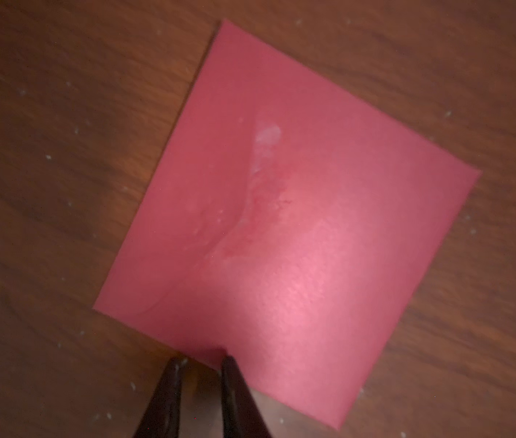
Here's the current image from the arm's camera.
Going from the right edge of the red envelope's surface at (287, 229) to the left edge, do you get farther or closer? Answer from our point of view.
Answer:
Closer.
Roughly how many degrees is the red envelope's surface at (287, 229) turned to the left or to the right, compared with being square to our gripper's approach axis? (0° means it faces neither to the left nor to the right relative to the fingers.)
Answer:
2° right.
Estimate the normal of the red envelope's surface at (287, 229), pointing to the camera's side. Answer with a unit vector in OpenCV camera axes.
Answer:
x=0.24, y=0.02, z=-0.97
